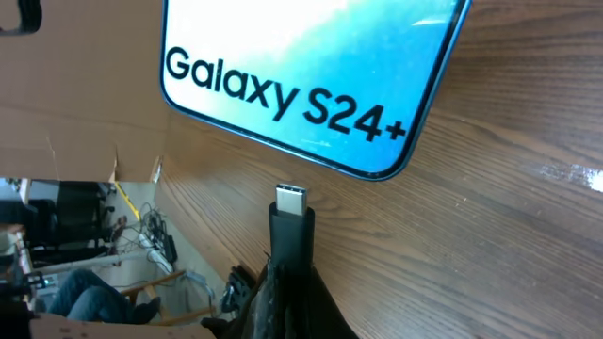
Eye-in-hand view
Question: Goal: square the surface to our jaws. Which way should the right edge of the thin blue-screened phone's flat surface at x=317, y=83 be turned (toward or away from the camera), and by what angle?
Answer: turn it away from the camera by 21 degrees

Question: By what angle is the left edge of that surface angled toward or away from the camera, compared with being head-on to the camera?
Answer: away by 18 degrees

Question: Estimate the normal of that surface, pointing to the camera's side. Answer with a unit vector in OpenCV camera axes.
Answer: [-0.35, 0.23, -0.91]

